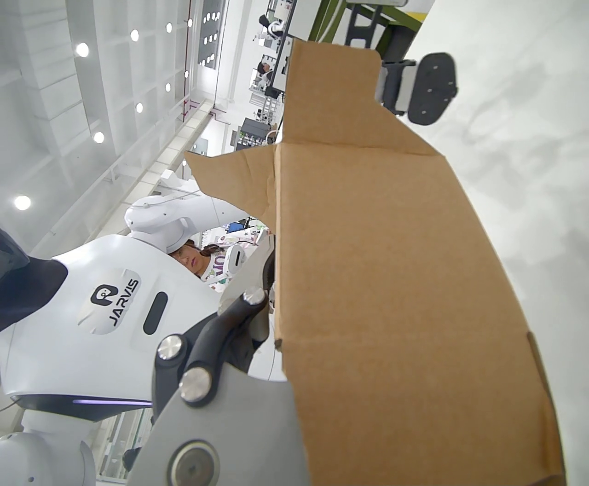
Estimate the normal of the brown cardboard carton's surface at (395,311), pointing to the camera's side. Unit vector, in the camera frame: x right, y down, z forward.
[0.09, -0.48, -0.87]
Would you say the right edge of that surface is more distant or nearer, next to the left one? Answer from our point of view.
More distant.
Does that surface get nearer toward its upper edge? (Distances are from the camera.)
Nope.
